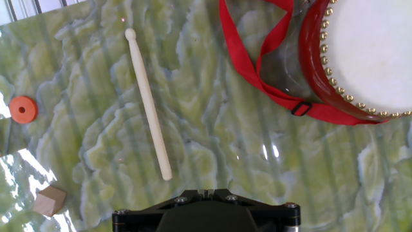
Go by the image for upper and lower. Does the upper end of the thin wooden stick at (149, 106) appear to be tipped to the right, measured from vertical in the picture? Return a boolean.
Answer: false
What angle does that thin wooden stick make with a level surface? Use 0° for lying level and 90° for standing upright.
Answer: 0 degrees
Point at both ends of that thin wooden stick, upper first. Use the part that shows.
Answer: (129, 28) and (168, 180)
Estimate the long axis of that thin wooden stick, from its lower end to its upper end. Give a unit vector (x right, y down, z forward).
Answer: [-0.22, -0.97, -0.12]
